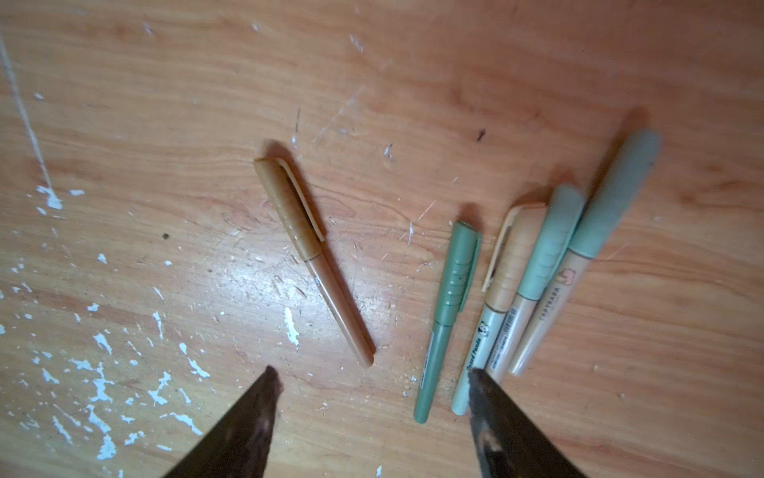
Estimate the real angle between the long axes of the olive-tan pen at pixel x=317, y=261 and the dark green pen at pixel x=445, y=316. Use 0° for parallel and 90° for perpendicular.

33°

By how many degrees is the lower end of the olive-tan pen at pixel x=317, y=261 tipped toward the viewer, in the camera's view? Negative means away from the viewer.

-19

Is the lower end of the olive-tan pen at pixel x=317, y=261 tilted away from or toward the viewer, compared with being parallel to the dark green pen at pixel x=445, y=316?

toward

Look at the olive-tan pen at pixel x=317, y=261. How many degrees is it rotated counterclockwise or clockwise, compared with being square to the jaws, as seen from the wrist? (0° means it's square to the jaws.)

CCW by 24°

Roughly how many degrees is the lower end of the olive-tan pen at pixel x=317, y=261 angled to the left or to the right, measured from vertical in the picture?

right by 27°

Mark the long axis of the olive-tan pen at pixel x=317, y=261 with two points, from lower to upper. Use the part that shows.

x=371, y=365 and x=263, y=156

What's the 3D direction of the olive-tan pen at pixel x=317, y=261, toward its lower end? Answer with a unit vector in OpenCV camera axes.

[0.40, 0.86, 0.31]

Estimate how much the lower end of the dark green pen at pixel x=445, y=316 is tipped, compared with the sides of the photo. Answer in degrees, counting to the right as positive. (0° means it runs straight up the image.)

-15

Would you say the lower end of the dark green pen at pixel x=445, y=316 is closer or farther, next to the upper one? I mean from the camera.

farther

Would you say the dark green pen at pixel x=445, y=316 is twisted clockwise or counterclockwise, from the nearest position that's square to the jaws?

CW

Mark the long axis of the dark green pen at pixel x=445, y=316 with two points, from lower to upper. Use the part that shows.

x=417, y=421 and x=471, y=223

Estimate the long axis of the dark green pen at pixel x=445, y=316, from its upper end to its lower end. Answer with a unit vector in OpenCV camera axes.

[-0.16, 0.92, 0.37]

